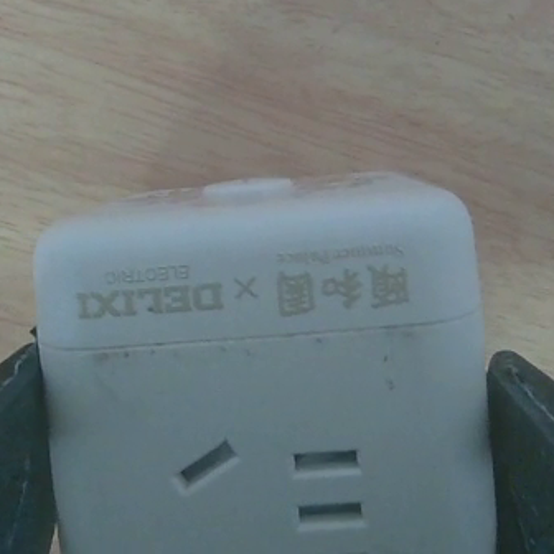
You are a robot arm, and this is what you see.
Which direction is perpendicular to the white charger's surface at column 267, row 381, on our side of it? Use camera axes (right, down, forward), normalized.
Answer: [0.00, 0.16, -0.99]
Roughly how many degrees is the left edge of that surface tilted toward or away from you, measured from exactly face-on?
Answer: 1 degree away
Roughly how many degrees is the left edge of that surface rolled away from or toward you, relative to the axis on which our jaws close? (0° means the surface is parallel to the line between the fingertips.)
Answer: 0 degrees
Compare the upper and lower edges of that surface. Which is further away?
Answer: lower
